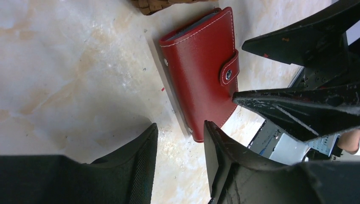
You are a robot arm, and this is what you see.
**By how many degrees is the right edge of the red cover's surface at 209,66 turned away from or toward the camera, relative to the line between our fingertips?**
Away by 41°.

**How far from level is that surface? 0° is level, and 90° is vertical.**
4°.

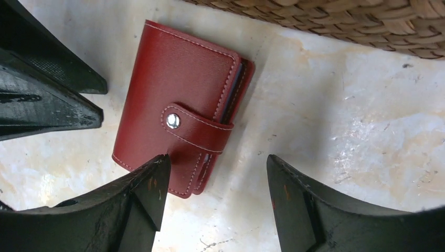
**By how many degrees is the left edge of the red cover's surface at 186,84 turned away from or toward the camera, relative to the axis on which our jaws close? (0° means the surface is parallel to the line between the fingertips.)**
Away by 17°.

